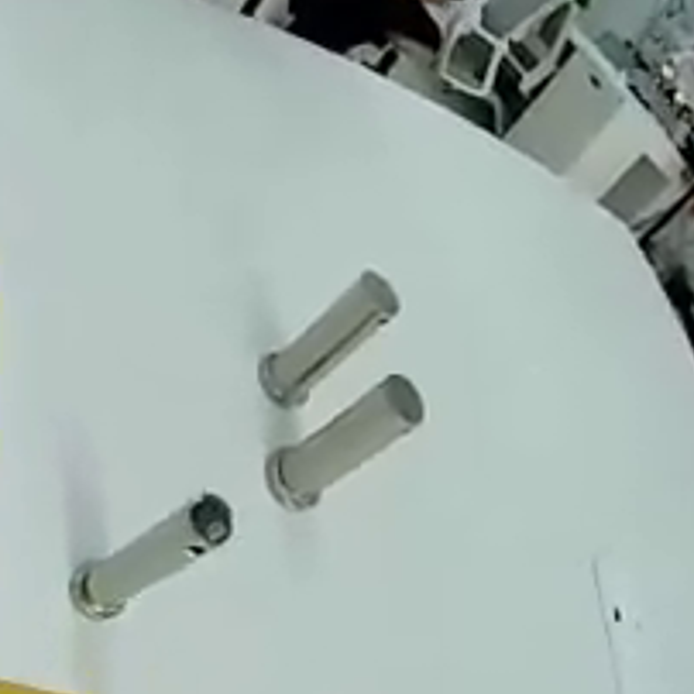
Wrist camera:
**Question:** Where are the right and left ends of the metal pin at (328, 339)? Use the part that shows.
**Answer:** (387, 285) and (267, 392)

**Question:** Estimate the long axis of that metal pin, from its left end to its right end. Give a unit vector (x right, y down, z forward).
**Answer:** (0.66, -0.53, -0.53)

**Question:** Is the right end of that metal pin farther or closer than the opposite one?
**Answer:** Closer.

